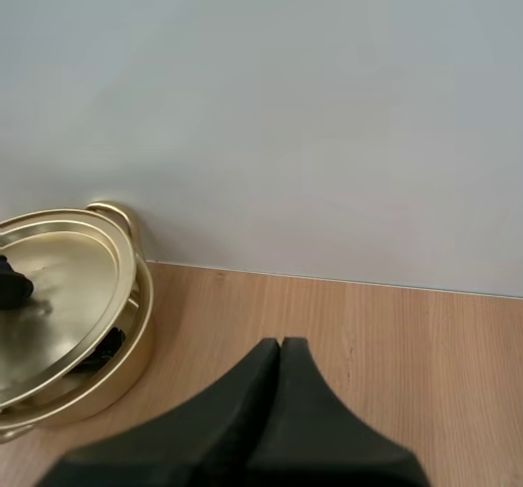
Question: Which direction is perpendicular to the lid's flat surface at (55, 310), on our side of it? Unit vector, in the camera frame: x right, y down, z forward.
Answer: (0.04, -0.66, -0.75)

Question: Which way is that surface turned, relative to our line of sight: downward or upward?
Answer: up

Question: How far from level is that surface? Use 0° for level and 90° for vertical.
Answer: 9°

